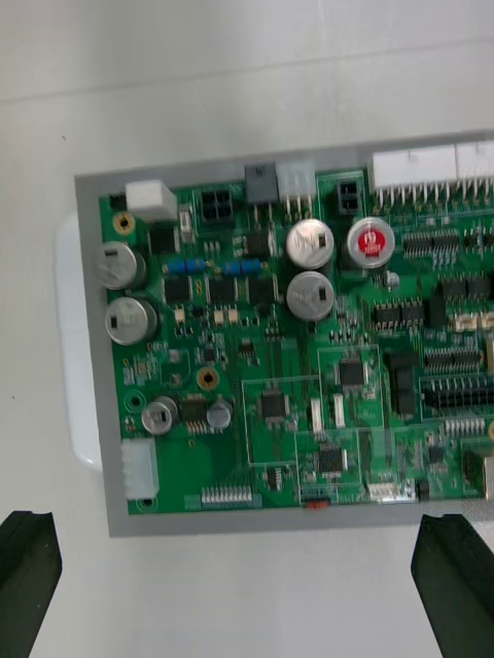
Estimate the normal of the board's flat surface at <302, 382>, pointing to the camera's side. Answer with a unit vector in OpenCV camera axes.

(-0.06, 0.07, -1.00)

